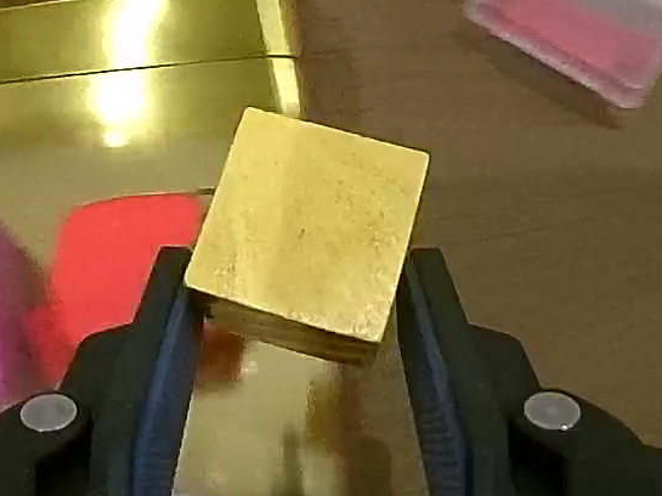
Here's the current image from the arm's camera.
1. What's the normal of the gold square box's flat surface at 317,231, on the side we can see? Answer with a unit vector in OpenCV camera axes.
[0.00, -0.24, -0.97]
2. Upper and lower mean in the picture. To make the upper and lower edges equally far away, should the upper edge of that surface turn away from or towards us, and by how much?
turn it 15 degrees towards us
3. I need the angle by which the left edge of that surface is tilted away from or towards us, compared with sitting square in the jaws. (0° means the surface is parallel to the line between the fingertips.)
3 degrees away from us
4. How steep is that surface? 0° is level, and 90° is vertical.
9 degrees
